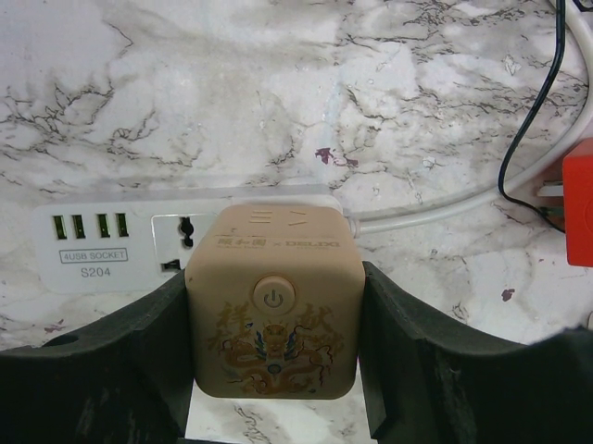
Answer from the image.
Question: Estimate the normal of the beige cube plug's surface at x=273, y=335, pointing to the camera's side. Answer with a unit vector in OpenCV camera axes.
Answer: [0.01, 0.24, -0.97]

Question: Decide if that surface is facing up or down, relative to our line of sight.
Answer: Down

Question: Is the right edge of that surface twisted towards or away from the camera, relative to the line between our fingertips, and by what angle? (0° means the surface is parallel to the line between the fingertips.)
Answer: Away by 2 degrees

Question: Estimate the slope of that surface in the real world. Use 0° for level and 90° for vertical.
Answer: 2 degrees

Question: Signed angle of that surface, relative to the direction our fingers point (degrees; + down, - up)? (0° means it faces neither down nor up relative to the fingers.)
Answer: -36

